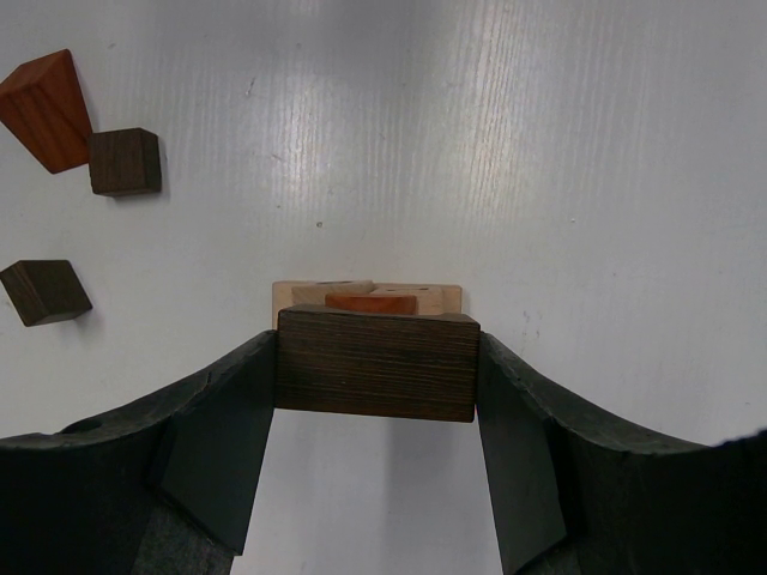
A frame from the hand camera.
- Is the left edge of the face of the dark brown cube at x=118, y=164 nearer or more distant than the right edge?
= more distant
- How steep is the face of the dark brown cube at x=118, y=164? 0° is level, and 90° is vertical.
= 2 deg
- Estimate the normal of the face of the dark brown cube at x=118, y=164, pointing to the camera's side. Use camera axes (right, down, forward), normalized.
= [-0.10, 0.08, -0.99]
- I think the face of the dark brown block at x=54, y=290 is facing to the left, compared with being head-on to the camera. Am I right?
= no
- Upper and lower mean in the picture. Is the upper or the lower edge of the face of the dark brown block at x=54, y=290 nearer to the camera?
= the lower edge
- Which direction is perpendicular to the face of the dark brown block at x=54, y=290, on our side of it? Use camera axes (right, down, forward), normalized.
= [0.88, -0.43, -0.18]
